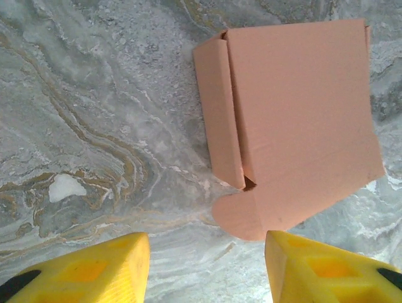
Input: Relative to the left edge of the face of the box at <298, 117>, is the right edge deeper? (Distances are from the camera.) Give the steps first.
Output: Normal (right, down, forward): x=0.43, y=0.05, z=-0.90
Result: Yes
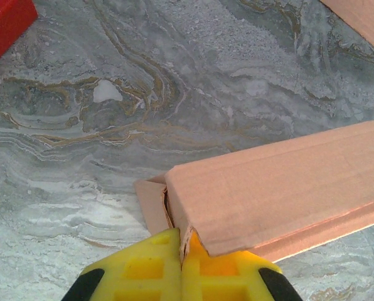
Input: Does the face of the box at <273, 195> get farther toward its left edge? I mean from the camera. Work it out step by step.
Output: Normal (right, down, forward): x=0.09, y=-0.68, z=-0.73
Result: No
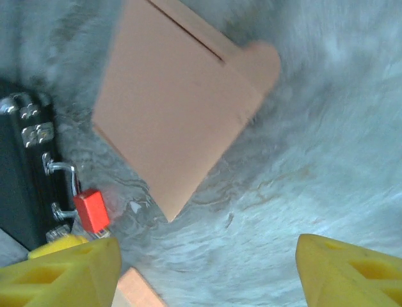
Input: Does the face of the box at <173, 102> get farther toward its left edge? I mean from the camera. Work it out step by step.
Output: Normal (right, down, forward): x=-0.59, y=0.25, z=-0.77
Result: Yes
